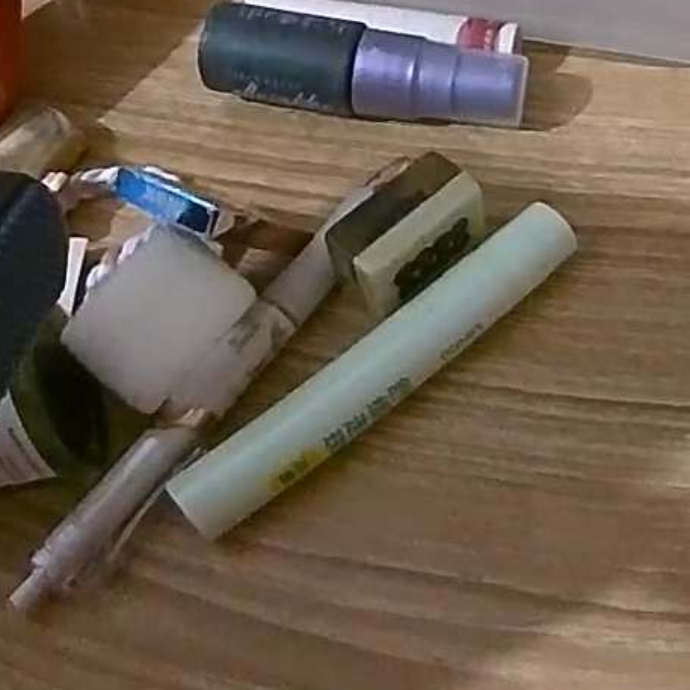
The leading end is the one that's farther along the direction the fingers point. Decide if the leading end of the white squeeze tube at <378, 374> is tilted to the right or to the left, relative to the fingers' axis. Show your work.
Ends: right <562, 217>; left <186, 518>
Axis, left to right (right, down, forward): (0.76, -0.62, 0.19)
Fingers: (0.10, -0.65, 0.75)
Result: right

